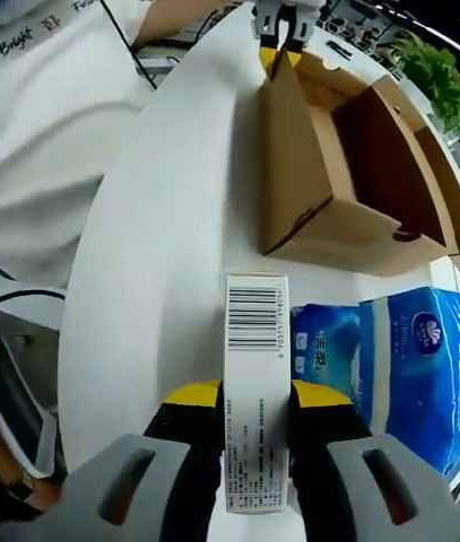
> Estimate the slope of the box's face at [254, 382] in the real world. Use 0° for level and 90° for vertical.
16°
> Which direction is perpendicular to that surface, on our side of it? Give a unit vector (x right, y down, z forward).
[-0.01, -0.35, -0.94]
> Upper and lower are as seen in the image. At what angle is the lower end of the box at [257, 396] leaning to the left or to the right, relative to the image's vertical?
1° to the left
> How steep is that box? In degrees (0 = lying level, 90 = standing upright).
2°
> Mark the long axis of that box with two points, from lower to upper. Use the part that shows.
[254, 513] and [258, 274]
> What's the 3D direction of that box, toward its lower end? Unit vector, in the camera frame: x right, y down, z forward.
[-0.04, 0.94, -0.35]
